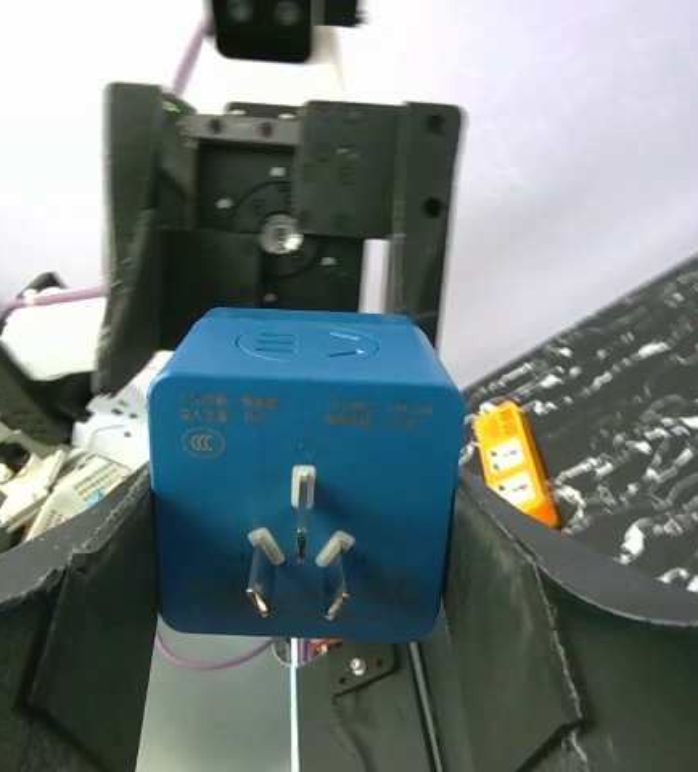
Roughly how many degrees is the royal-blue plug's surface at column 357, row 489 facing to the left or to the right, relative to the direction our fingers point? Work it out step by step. Normal (right, down, forward): x=0.02, y=0.24, z=-0.97
Fingers: x=-0.04, y=-0.76, z=0.65
Result: 2° to the left
